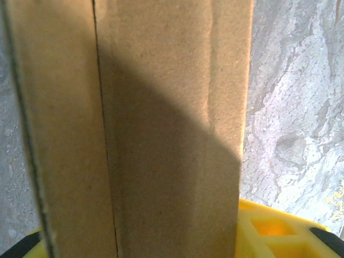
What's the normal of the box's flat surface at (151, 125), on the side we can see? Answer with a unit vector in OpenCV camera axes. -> (0.14, 0.24, -0.96)
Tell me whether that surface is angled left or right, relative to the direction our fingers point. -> Right.
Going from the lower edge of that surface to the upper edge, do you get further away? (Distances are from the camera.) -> No.
